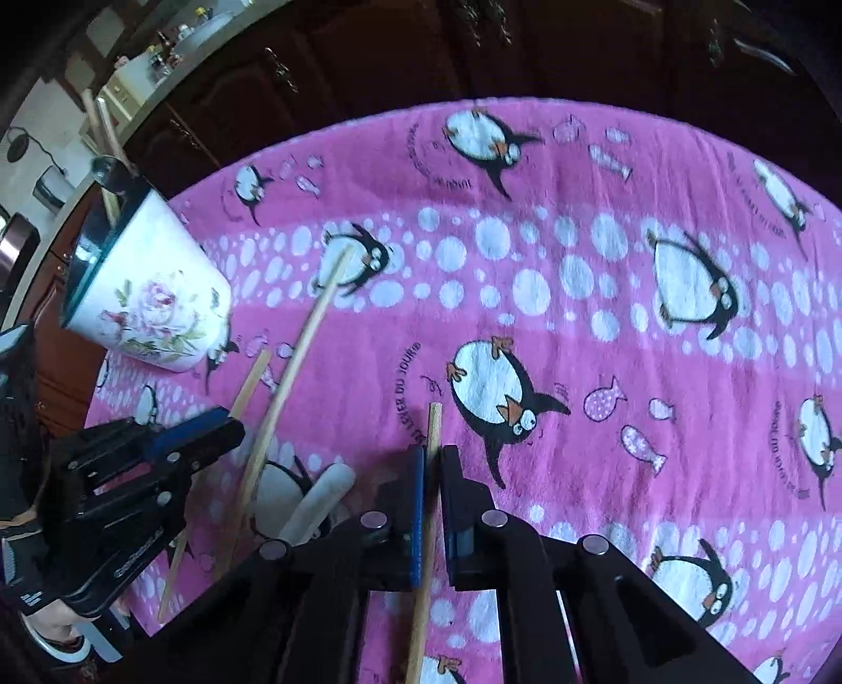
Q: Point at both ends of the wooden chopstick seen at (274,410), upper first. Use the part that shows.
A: (352,248) and (222,581)
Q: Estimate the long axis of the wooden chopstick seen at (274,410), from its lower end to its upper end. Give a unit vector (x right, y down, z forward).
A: [0.34, -0.88, 0.33]
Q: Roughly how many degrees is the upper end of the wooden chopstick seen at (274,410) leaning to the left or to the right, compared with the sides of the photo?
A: Right by 21°
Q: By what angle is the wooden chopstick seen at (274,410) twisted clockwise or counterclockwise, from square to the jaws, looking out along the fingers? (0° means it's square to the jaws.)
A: CW by 22°
